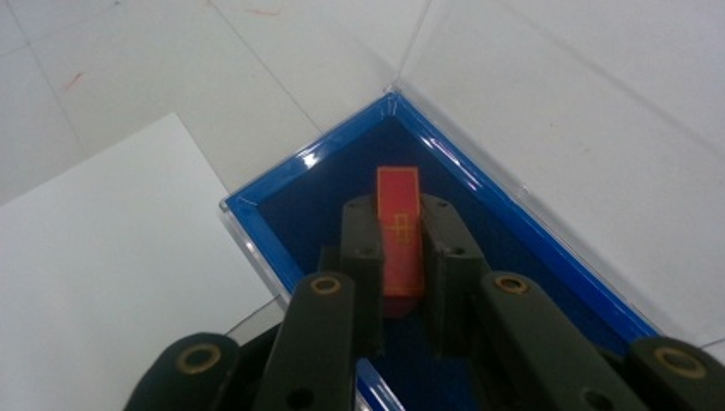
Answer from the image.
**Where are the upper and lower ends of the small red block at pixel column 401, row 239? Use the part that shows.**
column 397, row 166 and column 405, row 315

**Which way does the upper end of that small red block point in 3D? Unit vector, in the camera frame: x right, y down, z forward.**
[-0.01, -0.90, 0.43]

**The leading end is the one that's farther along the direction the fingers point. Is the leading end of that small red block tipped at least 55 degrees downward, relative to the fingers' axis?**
No

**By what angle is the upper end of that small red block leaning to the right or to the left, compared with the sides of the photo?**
3 degrees to the left

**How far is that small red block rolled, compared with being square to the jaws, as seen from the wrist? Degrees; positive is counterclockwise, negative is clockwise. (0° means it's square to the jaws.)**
1

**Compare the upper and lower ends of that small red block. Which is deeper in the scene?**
The upper end

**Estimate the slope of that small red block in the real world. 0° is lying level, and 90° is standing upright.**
1 degree

